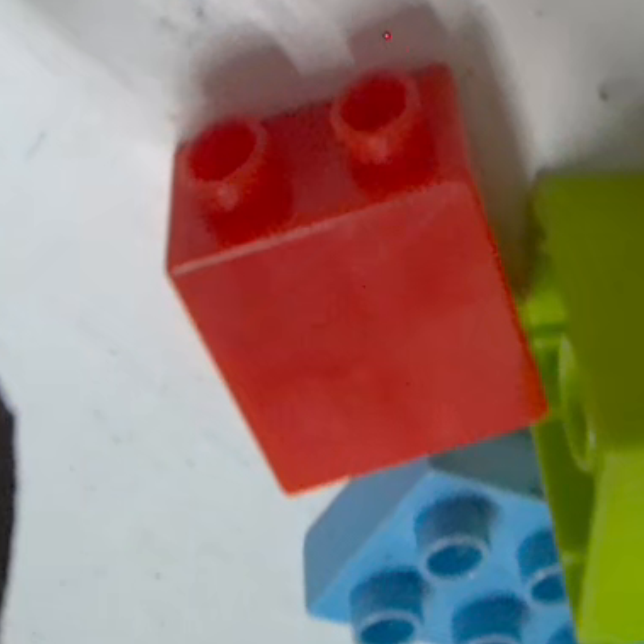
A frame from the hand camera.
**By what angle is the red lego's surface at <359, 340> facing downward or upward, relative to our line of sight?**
Down by 53 degrees

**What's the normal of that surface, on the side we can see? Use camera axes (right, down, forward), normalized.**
[0.05, 0.78, -0.62]

